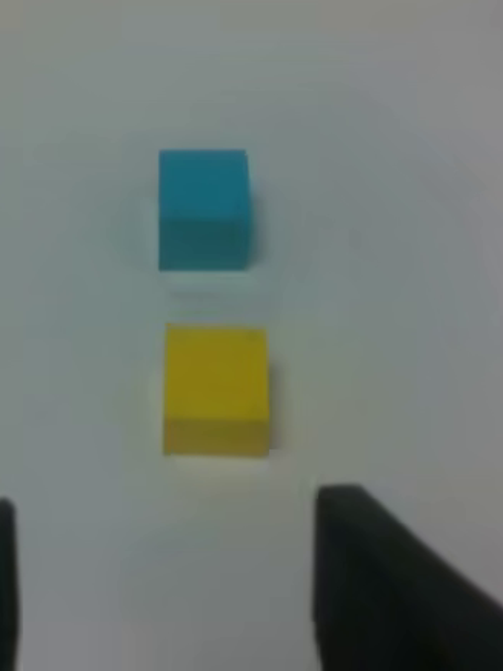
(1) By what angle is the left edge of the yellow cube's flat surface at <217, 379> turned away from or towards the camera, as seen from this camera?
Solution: towards the camera by 4°
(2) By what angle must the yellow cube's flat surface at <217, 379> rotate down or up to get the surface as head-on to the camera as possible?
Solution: turn it down by 27°
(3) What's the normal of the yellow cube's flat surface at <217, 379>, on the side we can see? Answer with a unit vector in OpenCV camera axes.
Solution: x=0.09, y=-0.49, z=-0.87
